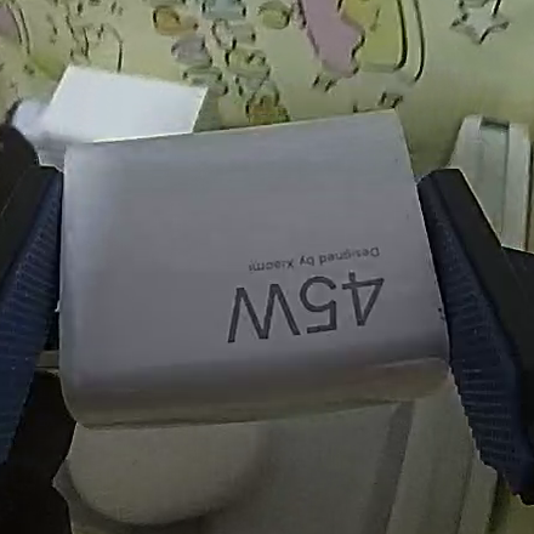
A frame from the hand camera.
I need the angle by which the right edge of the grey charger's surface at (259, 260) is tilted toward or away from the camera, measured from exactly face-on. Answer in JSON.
{"direction": "toward", "degrees": 2}

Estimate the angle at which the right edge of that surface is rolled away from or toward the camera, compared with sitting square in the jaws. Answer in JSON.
{"direction": "toward", "degrees": 3}

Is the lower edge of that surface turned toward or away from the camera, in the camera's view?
Toward.

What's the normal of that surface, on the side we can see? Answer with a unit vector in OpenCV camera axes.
(-0.02, -0.33, -0.94)

